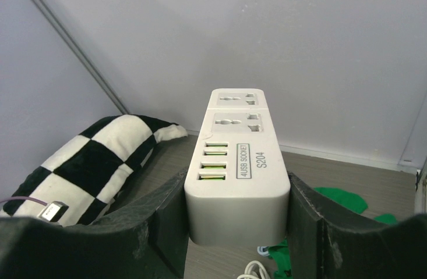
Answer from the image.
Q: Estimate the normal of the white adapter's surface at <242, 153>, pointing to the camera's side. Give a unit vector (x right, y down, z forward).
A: [-0.07, -0.87, -0.48]
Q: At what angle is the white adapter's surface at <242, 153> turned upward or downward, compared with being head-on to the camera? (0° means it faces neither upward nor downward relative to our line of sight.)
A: 58° upward
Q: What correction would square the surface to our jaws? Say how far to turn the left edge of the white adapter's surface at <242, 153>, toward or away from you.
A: 0°
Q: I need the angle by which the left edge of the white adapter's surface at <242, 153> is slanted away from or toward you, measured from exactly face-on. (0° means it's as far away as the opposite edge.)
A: 1° away from me
